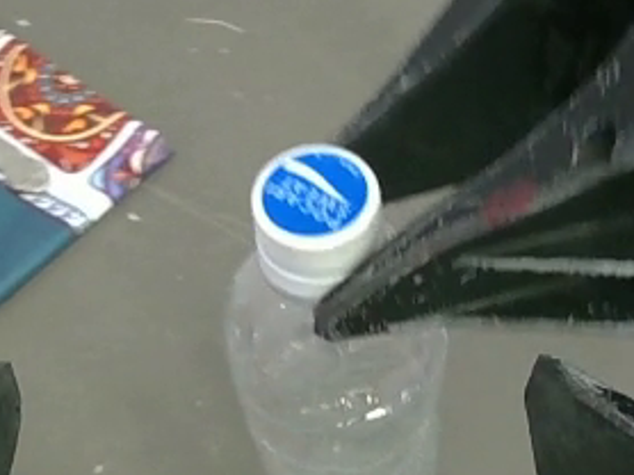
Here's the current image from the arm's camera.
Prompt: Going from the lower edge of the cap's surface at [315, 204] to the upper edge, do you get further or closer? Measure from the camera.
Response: further

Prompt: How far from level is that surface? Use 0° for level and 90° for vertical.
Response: 10°

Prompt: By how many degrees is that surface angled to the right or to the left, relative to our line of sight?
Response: left by 2°

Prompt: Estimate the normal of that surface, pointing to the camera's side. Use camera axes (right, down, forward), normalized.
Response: [-0.03, -0.53, -0.84]

